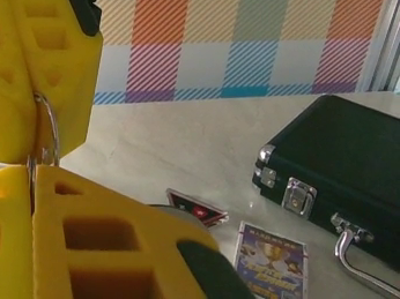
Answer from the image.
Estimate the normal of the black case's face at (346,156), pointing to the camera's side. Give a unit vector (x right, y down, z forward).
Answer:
(0.17, -0.81, -0.56)
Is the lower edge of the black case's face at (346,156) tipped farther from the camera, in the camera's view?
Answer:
no
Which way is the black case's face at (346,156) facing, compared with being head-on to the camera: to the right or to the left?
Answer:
right
